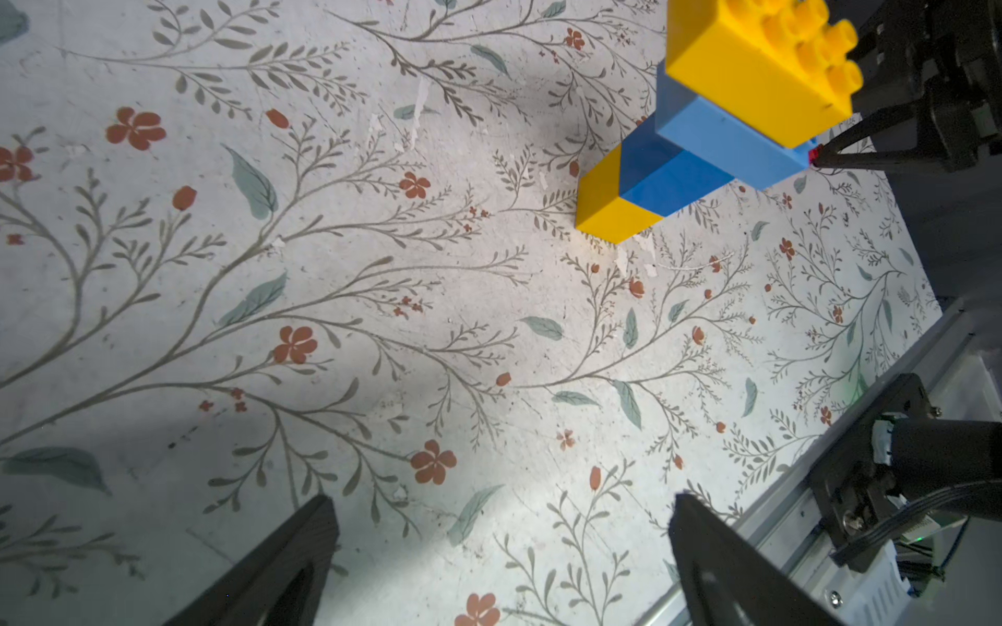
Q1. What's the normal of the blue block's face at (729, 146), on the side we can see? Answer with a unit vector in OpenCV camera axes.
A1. (-0.16, 0.95, -0.26)

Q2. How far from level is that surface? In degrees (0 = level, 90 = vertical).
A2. 89 deg

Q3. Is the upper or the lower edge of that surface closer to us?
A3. the upper edge

